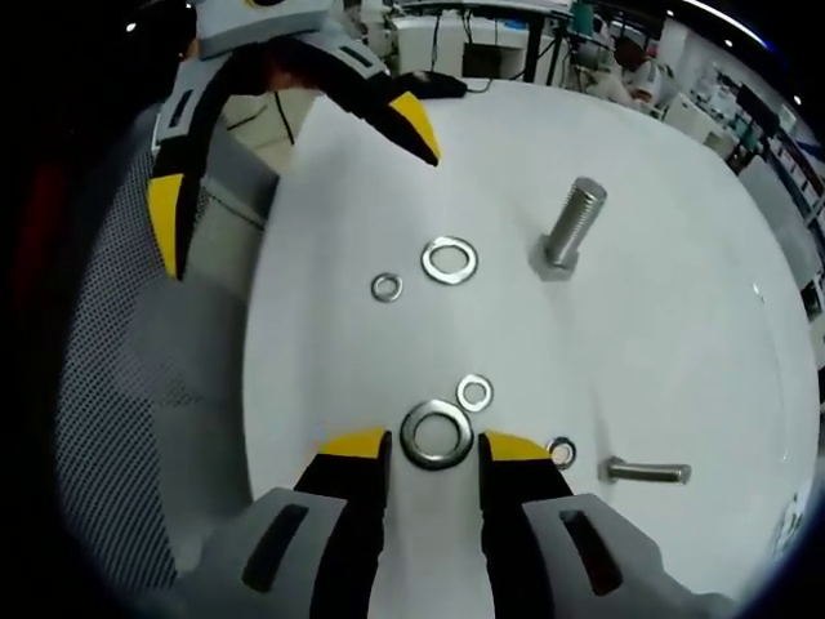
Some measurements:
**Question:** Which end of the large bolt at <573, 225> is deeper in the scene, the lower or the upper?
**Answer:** the lower end

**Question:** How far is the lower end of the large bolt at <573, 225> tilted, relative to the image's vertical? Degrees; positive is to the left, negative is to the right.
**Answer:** 25

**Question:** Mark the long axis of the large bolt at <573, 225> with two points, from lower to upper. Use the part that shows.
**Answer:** <551, 268> and <592, 180>

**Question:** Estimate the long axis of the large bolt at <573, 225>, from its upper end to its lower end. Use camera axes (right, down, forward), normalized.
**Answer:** (0.10, 0.46, 0.88)

